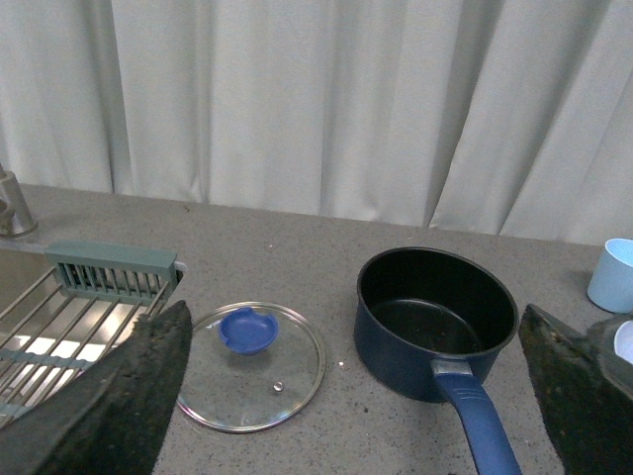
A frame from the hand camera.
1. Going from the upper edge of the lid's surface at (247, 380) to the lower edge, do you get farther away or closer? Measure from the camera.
closer
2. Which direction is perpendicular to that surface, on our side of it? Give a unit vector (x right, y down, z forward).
x=0.05, y=-0.85, z=-0.53
